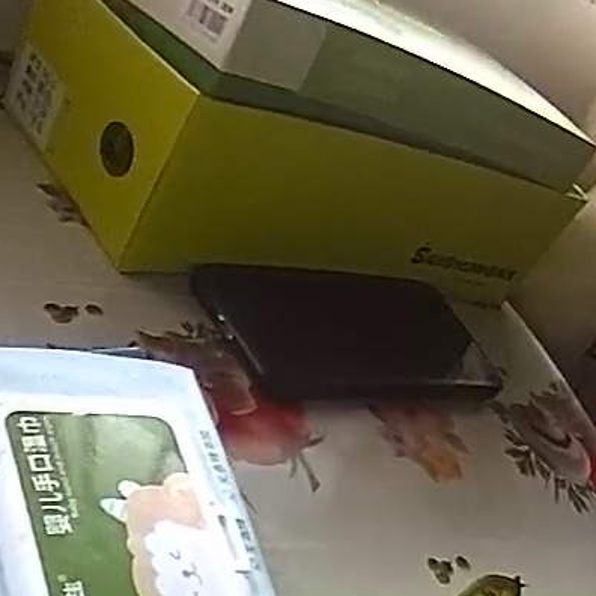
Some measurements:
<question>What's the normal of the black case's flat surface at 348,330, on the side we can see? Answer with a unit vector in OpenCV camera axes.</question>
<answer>[0.47, -0.71, -0.53]</answer>
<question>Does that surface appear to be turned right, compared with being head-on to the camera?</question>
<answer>Yes</answer>
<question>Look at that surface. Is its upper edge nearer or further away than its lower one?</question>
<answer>Further away</answer>
